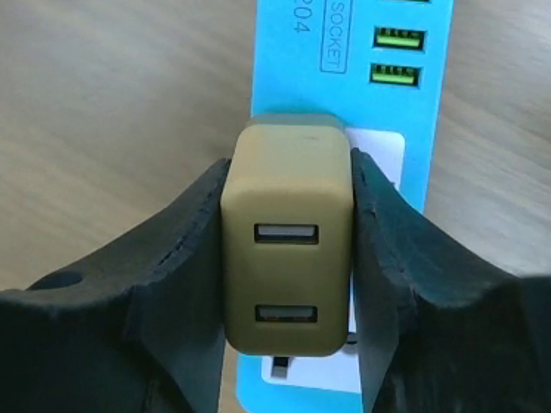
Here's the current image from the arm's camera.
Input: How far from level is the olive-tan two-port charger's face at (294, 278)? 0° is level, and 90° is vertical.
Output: 4°.
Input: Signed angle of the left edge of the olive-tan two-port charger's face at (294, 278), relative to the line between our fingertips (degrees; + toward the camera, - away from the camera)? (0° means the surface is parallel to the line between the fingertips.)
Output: 1
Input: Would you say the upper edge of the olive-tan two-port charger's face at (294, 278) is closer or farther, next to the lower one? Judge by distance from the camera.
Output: Closer.
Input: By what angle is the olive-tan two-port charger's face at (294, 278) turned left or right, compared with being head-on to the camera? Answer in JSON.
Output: {"direction": "left", "degrees": 1}
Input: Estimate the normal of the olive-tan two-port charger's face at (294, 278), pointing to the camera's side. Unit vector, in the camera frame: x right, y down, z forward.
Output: (-0.05, 0.41, -0.91)
